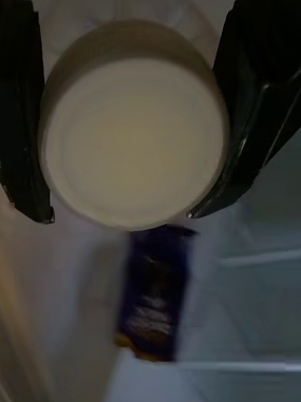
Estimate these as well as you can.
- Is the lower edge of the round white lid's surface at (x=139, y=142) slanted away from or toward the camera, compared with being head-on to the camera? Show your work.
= Normal (right, down, forward): [0.13, 0.51, -0.85]
Result: Away.
